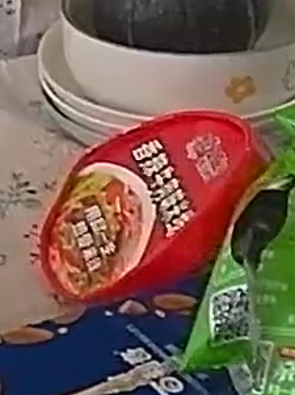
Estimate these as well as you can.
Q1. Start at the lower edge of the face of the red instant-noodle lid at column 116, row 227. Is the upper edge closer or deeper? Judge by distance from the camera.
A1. Deeper

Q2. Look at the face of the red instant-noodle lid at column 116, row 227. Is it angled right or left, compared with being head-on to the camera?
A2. Left

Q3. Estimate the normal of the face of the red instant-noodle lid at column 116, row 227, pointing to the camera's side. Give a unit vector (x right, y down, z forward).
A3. x=-0.48, y=-0.56, z=-0.68

